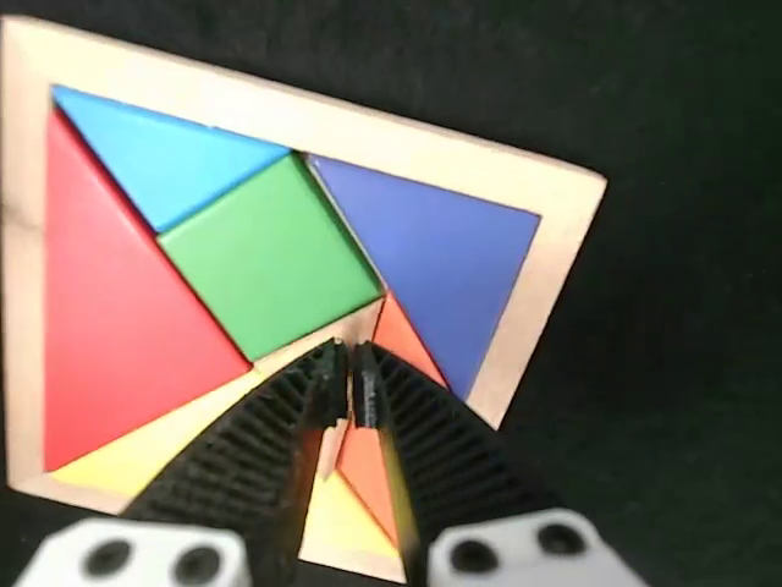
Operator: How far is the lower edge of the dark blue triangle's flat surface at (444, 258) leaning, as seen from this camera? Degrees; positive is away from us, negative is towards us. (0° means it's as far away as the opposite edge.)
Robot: 21
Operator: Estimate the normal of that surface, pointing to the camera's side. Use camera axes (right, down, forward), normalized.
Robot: (-0.04, 0.41, -0.91)
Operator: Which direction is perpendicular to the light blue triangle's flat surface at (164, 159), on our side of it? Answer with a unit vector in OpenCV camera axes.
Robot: (-0.05, 0.38, -0.92)
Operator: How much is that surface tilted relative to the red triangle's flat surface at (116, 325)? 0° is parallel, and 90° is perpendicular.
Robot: 1 degree.
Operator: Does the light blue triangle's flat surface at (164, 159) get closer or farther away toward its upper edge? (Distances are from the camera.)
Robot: Closer.
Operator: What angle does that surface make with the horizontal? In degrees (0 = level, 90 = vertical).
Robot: 0 degrees.
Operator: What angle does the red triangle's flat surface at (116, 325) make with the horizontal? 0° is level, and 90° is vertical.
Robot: 1 degree.
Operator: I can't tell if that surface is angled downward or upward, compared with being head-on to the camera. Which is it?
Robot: Down.
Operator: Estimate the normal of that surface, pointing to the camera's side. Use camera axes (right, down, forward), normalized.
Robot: (-0.05, 0.39, -0.92)
